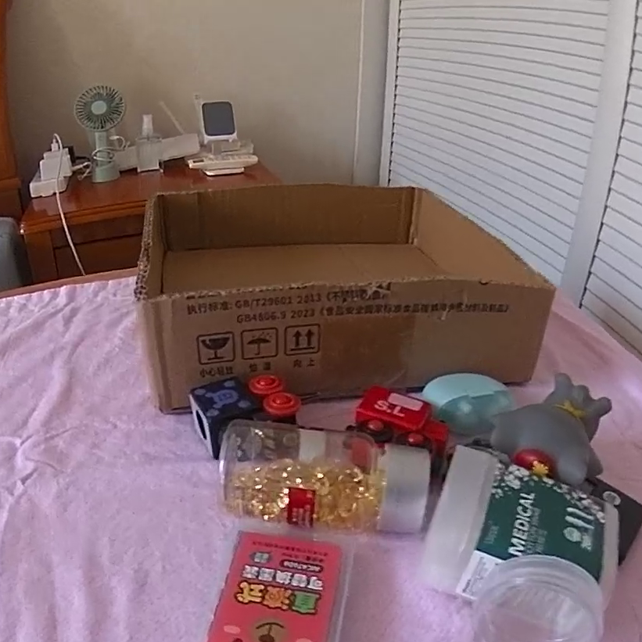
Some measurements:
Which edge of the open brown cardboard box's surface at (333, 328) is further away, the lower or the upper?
lower
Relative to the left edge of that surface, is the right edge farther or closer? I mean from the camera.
farther
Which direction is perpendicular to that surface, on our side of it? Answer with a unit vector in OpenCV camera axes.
[0.24, 0.46, -0.86]
